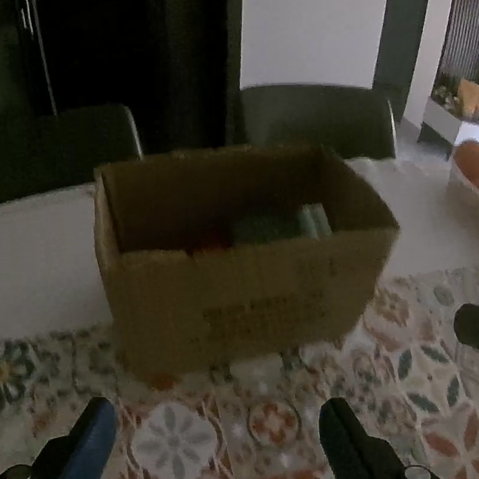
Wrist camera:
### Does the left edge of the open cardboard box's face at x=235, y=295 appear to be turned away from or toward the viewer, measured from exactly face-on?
Toward

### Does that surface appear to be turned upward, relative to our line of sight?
No

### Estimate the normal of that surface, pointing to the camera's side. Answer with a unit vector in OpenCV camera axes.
(0.27, 0.64, -0.72)

